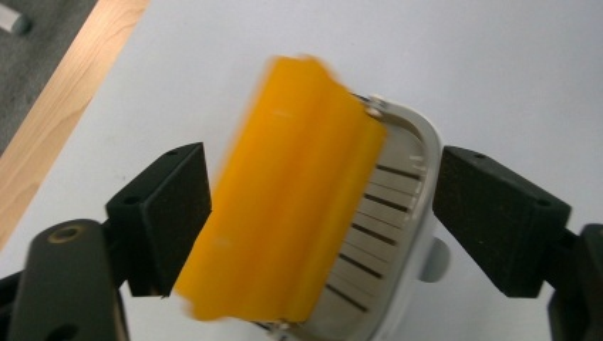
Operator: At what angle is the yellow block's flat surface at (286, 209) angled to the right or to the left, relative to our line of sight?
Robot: to the right by 24°
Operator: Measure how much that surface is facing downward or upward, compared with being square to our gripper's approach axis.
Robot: upward by 9°
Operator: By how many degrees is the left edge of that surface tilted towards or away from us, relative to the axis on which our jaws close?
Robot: towards us by 26°
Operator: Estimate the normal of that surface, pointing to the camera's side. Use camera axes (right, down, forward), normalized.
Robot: x=0.44, y=0.14, z=-0.89
